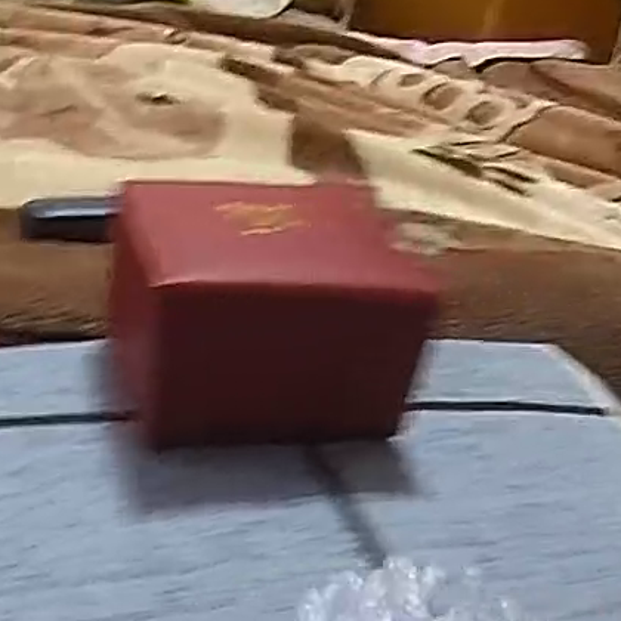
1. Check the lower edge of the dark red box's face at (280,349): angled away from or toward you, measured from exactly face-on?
away from me
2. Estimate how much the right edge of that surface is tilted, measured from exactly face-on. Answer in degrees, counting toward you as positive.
-20
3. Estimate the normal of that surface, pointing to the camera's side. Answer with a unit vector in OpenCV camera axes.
[0.32, 0.42, -0.85]
